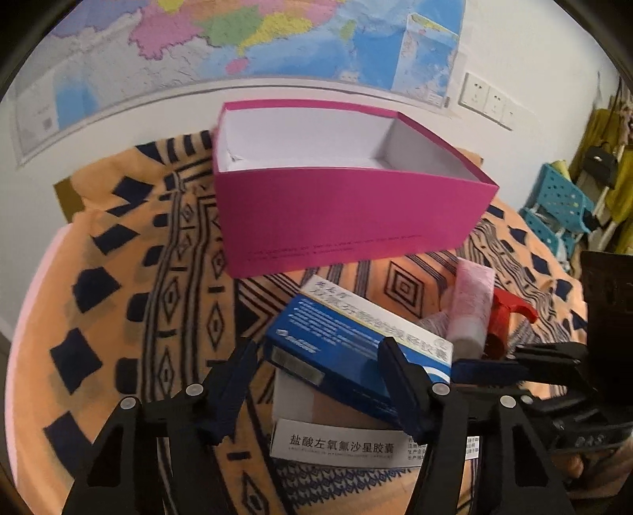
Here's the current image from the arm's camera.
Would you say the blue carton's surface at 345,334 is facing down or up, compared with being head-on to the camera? up
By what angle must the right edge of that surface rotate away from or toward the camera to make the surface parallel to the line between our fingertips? turn it toward the camera by 10°
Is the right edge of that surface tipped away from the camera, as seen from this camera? yes
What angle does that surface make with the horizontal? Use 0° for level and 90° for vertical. 5°
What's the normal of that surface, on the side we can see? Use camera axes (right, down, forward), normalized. (0.18, -0.75, -0.63)
